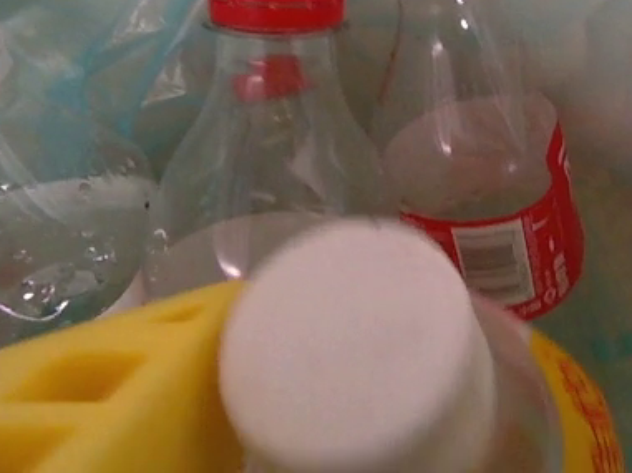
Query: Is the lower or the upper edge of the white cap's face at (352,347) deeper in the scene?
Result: The upper edge.
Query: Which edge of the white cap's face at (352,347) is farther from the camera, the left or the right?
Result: The left edge.
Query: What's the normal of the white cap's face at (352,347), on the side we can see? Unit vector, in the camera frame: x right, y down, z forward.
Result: x=-0.24, y=-0.49, z=-0.84
